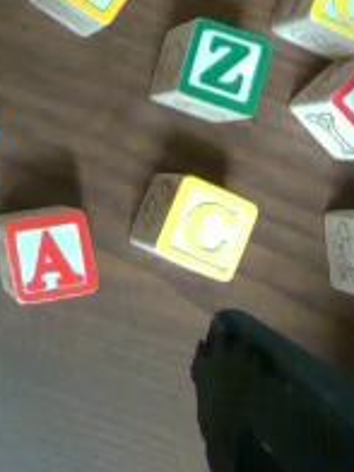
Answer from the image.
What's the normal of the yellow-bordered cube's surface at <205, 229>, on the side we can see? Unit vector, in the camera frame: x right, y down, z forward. (0.35, 0.09, -0.93)
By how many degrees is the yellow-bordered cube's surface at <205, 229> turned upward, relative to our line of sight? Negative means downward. -5
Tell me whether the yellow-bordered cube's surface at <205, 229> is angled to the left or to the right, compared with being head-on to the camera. To the right
